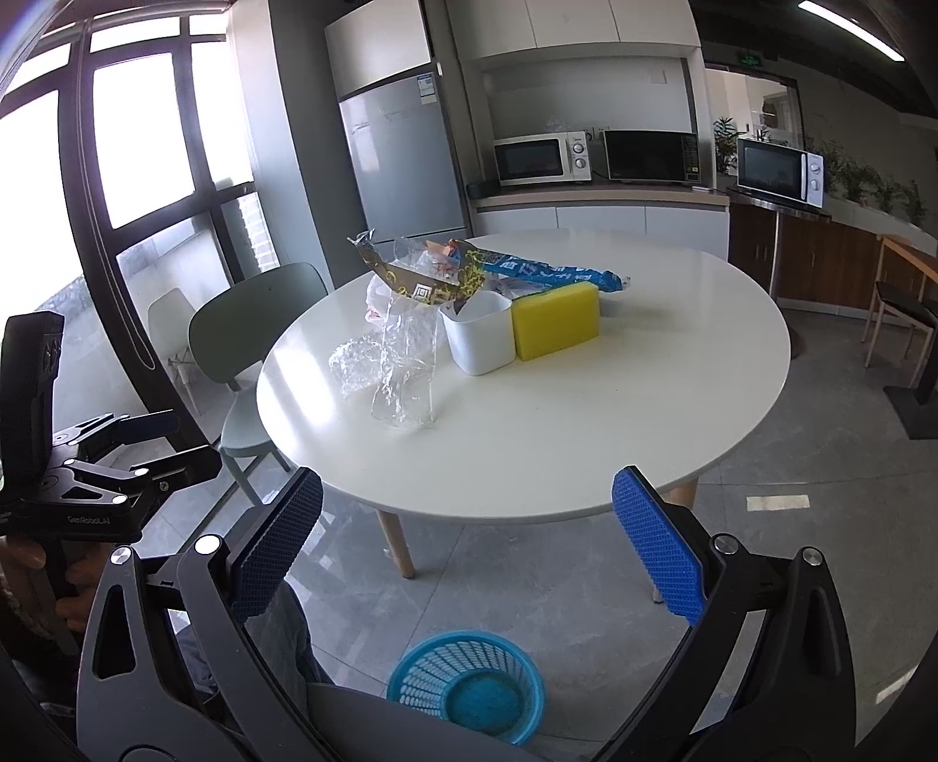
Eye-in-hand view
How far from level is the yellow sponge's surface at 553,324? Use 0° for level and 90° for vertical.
83°
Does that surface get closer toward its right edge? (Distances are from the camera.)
No
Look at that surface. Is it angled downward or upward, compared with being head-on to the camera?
Down
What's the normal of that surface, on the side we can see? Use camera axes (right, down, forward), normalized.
[0.22, 0.41, -0.89]
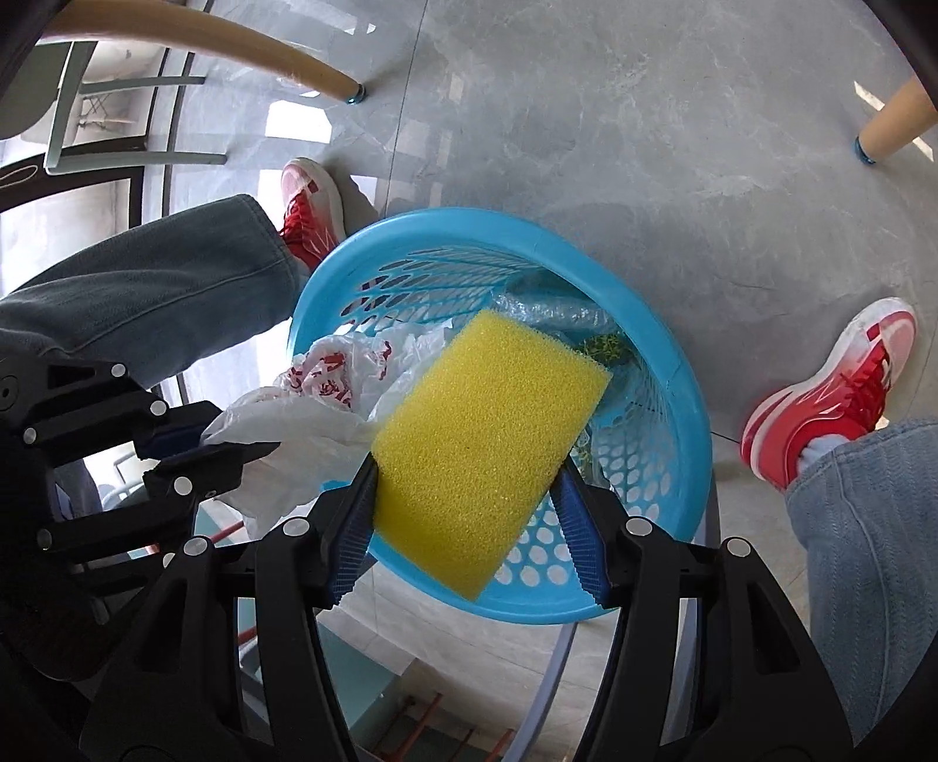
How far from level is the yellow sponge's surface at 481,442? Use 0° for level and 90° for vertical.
52°
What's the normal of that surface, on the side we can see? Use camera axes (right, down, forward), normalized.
[-0.09, -0.45, -0.89]
